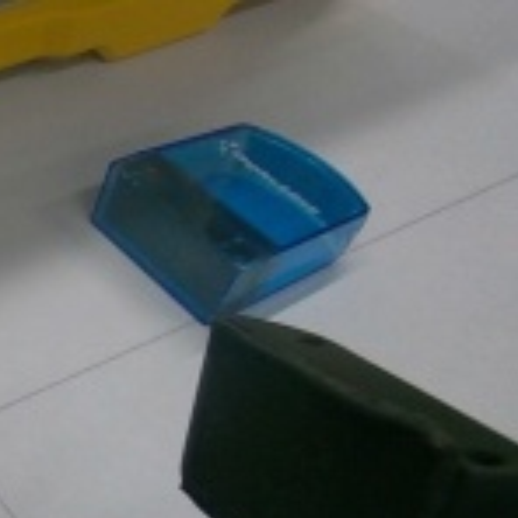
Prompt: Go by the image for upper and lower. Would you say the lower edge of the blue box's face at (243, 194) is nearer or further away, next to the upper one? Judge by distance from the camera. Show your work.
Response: Normal (right, down, forward): [0.42, -0.71, -0.56]
Result: Nearer.

